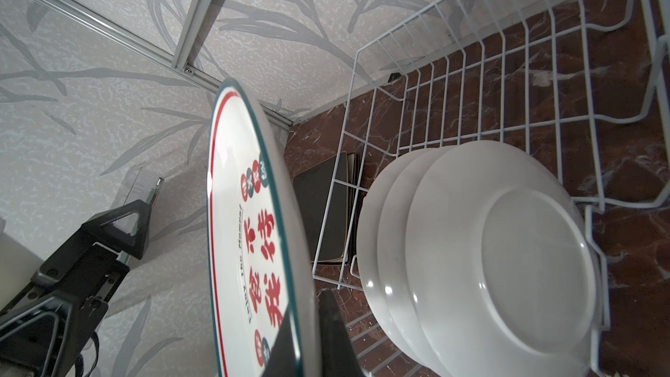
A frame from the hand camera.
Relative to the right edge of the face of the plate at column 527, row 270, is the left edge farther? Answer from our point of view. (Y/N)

N

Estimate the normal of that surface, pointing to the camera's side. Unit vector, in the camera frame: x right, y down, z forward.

x=0.31, y=-0.13, z=-0.94

